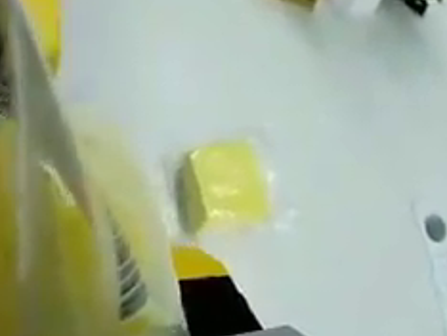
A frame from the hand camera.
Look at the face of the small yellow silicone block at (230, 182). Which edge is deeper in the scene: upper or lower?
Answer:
upper
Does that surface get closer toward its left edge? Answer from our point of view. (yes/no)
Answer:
yes
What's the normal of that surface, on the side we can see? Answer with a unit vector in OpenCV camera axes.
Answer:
(0.29, -0.50, -0.82)
